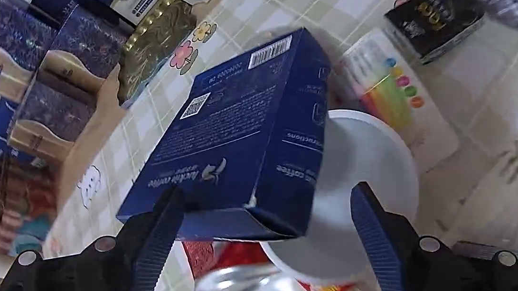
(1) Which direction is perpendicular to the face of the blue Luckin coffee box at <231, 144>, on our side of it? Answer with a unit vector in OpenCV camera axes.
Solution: (-0.56, -0.66, -0.51)
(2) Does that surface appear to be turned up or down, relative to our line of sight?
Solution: up
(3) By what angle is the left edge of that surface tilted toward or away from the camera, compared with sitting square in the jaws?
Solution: away by 34°
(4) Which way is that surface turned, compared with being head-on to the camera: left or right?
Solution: left
